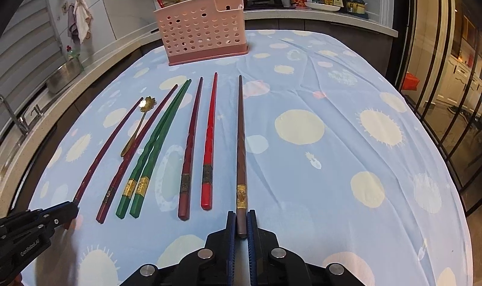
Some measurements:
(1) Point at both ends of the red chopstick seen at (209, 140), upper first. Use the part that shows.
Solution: (216, 72) and (206, 210)
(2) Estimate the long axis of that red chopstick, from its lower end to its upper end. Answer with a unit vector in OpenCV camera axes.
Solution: (-0.07, -0.69, 0.72)
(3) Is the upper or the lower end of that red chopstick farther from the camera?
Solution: the upper end
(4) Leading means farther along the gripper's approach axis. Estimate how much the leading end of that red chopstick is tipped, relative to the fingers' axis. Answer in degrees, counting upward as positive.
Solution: 38
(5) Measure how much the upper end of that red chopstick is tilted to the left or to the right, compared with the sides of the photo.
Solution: 4 deg to the right
